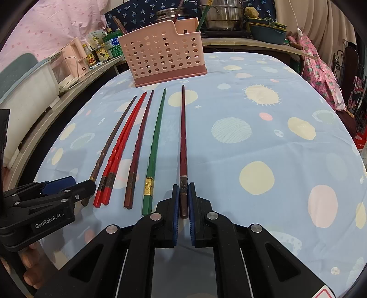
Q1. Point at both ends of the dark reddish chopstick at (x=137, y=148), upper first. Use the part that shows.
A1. (x=153, y=90) and (x=127, y=208)

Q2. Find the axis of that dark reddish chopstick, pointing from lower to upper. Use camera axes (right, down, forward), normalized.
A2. x=-0.04, y=-0.75, z=0.66

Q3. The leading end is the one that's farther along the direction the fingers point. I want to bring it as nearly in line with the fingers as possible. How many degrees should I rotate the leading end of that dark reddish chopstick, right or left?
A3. Turn it 3 degrees right.

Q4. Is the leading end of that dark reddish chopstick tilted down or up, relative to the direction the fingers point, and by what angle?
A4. 36 degrees up.

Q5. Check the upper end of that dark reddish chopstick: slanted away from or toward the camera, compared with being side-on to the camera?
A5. Away.

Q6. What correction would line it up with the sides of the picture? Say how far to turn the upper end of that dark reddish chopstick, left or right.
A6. Turn it 12 degrees left.

